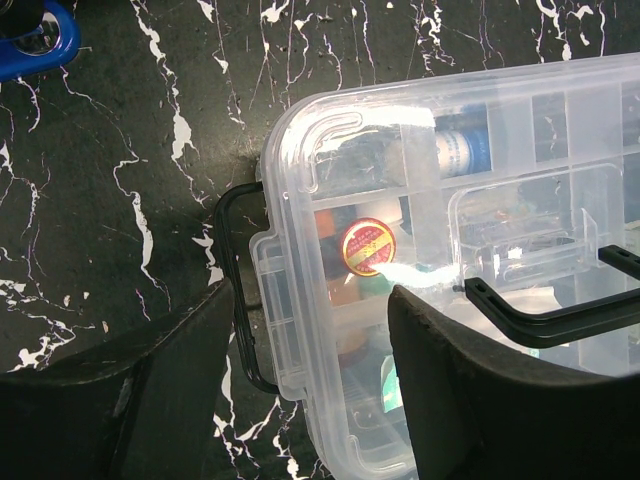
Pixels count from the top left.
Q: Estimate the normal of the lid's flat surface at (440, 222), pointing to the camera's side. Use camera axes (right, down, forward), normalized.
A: x=0.25, y=0.16, z=-0.96
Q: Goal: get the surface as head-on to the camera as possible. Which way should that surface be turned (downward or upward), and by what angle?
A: Turn it upward by 8°
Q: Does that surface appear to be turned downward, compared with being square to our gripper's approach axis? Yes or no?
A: No
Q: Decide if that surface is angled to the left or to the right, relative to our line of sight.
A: To the right
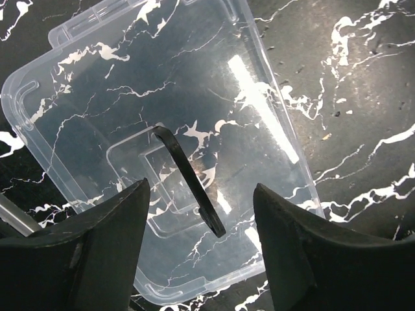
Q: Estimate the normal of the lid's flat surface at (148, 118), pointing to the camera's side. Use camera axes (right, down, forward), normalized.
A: x=0.06, y=0.33, z=-0.94
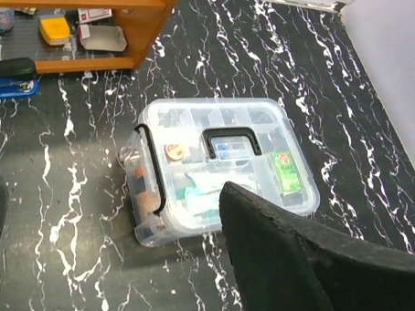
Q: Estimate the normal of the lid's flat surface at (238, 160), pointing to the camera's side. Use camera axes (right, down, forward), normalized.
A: x=0.50, y=-0.36, z=-0.79
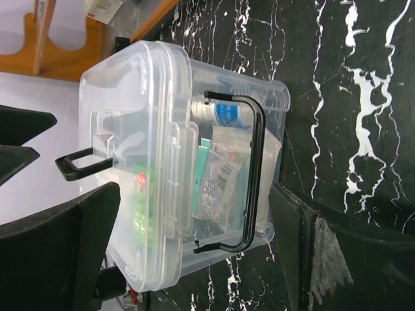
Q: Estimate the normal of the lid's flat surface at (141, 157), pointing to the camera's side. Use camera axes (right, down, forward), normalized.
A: x=-0.77, y=0.02, z=-0.63
